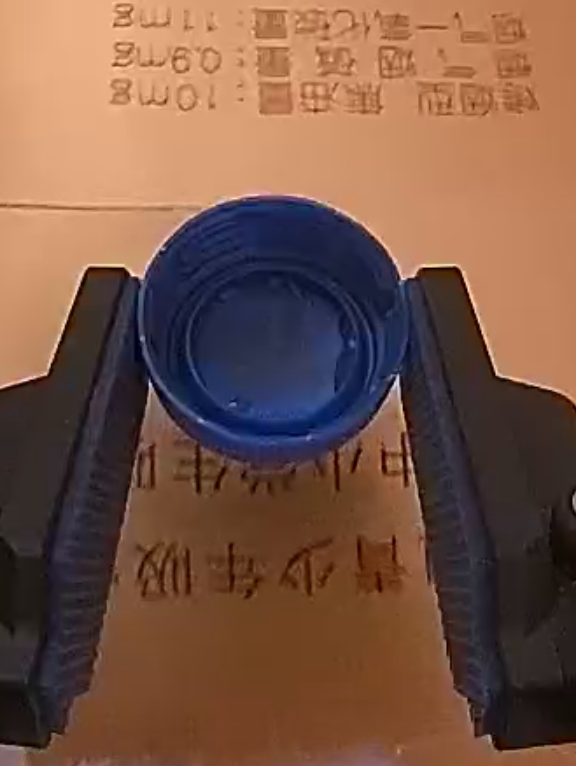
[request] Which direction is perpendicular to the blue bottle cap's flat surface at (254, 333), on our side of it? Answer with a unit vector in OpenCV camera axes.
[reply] (0.14, -0.04, -0.99)
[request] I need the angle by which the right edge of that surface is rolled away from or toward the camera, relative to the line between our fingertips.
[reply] Away by 7 deg.
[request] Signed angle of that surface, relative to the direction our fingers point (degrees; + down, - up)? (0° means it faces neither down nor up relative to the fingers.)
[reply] -37
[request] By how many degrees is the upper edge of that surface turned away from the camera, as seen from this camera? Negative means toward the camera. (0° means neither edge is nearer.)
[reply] 5
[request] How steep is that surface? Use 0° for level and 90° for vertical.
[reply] 11 deg.
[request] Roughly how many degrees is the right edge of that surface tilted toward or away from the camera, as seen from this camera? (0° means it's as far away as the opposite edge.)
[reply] Away by 6 deg.
